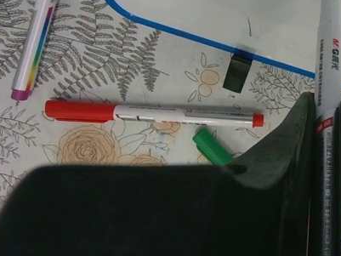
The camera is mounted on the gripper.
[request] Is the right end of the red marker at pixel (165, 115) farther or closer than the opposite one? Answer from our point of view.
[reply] Closer
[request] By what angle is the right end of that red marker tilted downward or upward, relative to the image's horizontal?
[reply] Downward by 2 degrees
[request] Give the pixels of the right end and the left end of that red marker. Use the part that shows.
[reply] (263, 119) and (44, 110)
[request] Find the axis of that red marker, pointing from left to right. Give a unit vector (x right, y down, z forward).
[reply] x=0.97, y=0.07, z=-0.24
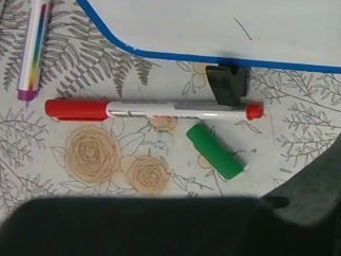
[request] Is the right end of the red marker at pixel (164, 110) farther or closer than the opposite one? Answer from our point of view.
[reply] Closer
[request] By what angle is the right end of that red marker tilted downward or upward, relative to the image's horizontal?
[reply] Downward by 1 degree
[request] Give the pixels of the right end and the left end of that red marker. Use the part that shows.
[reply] (263, 112) and (45, 108)
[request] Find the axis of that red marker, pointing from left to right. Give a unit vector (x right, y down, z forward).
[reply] x=0.85, y=0.05, z=-0.52
